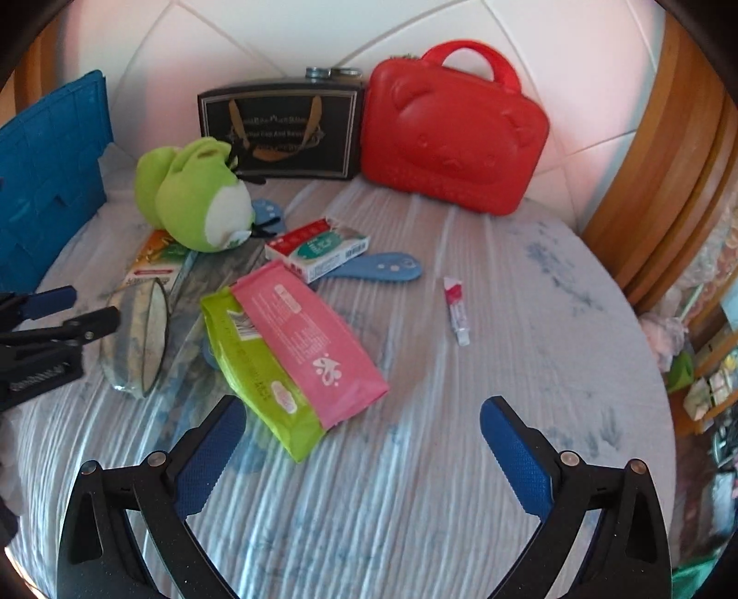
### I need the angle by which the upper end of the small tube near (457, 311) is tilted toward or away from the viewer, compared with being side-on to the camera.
away by 40°

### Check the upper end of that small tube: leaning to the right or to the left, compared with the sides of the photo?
left

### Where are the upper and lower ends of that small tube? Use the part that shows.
(450, 276) and (463, 346)

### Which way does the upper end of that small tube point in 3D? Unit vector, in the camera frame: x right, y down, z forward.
(0.06, -0.73, 0.68)

